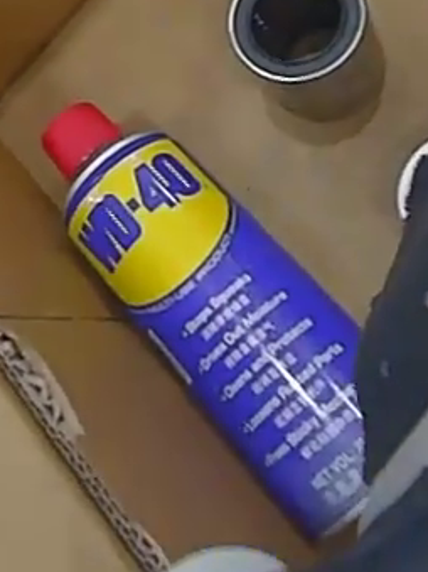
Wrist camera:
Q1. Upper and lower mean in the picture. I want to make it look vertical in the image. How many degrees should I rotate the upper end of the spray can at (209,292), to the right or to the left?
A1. Turn it 37° right

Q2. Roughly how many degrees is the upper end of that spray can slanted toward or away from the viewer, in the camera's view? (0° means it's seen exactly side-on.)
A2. 13° away

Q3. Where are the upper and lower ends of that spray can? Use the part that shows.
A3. (68,108) and (372,505)

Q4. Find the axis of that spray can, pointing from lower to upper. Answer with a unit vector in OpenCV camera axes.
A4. (-0.60, -0.77, 0.21)

